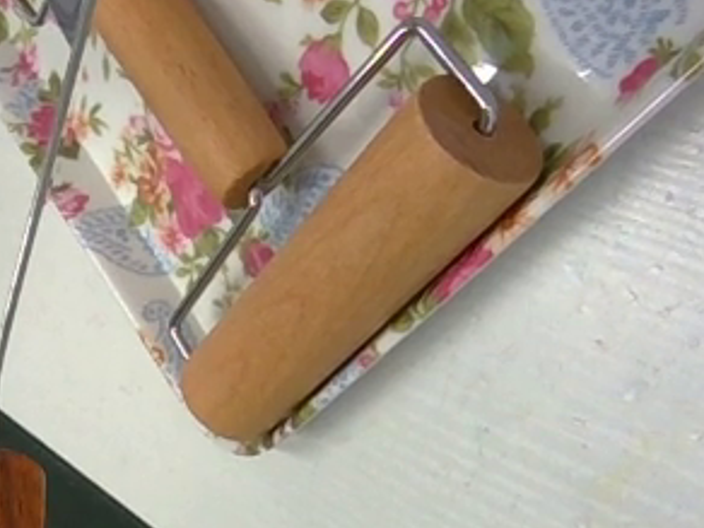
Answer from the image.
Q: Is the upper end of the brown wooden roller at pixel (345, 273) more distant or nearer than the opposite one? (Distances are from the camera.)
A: nearer
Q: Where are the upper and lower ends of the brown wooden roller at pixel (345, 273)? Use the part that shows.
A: (503, 101) and (207, 425)
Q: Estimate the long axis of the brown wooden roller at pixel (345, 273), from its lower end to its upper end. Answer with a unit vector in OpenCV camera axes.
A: x=0.54, y=-0.61, z=-0.59
